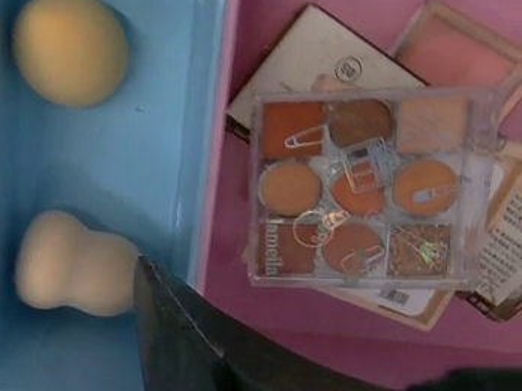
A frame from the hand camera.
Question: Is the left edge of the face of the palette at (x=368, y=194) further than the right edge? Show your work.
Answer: Normal (right, down, forward): [0.12, 0.26, -0.96]
Result: No

